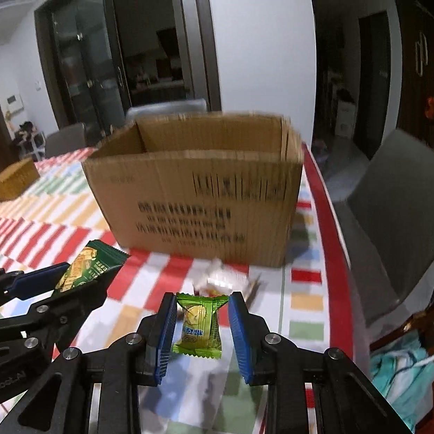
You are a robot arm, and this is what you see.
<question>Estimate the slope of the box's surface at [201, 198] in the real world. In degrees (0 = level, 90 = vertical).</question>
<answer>88°.</answer>
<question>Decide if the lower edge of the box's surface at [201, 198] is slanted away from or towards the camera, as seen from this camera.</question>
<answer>Away.</answer>
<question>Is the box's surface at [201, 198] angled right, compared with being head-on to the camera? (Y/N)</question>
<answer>N</answer>
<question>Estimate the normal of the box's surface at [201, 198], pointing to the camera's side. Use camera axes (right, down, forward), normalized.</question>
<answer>x=-0.20, y=0.67, z=-0.72</answer>
